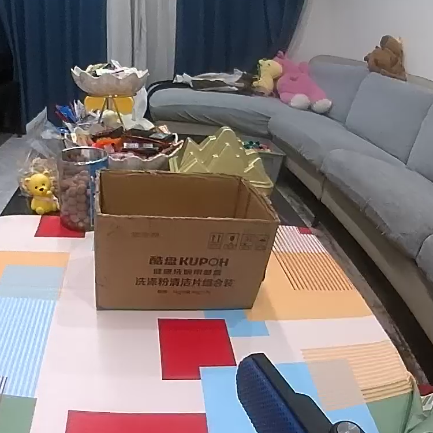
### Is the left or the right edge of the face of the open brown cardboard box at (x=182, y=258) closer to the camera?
left

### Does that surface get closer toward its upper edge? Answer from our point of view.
yep

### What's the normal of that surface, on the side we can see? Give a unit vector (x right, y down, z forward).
(0.24, 0.49, -0.84)

